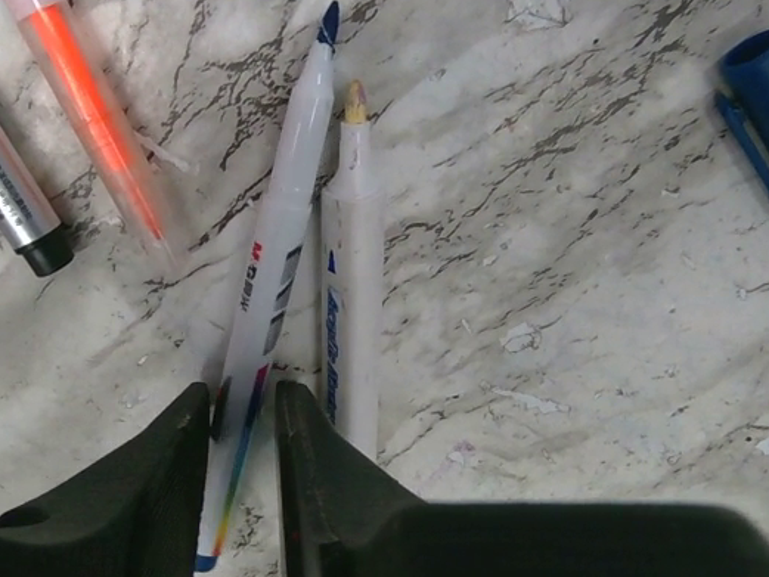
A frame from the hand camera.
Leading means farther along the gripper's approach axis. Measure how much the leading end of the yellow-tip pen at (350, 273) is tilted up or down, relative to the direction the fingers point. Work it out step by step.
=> Ends: upper (353, 81); lower (346, 457)
Axis, lower to upper (right, down, forward): x=0.04, y=-0.92, z=-0.38
Fingers: x=-0.12, y=-0.74, z=0.66
Result: up by 65 deg
